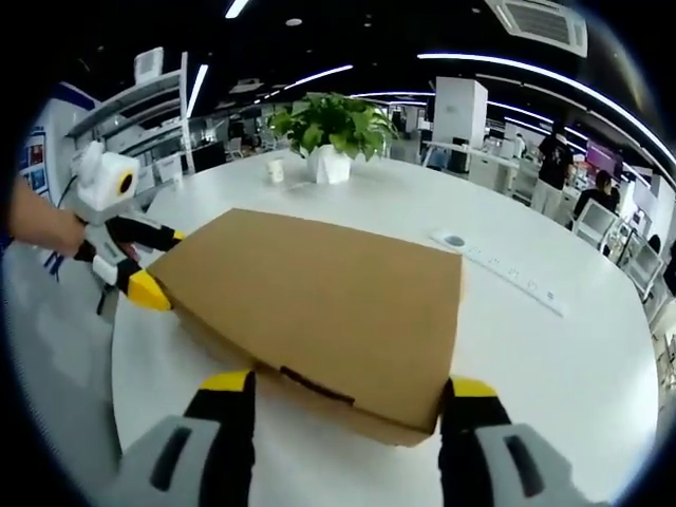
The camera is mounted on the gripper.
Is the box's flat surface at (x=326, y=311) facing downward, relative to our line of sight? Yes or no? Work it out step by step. Normal (right, down, forward): (-0.03, -0.83, -0.56)
Result: No
